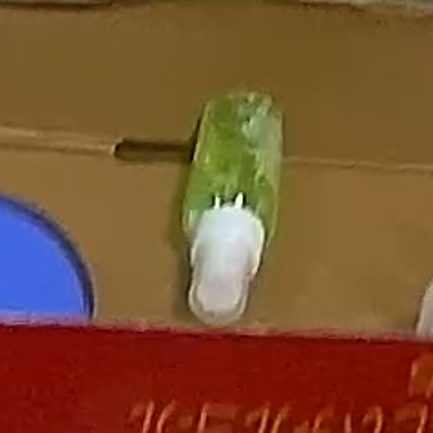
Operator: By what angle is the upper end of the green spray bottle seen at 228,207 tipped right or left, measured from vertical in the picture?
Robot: Right by 6°
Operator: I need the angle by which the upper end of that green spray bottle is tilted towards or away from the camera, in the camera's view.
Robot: Away from the camera by 55°
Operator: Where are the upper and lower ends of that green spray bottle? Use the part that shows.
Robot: 240,89 and 214,325
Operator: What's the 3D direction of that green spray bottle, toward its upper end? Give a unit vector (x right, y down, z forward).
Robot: [0.07, -0.58, 0.81]
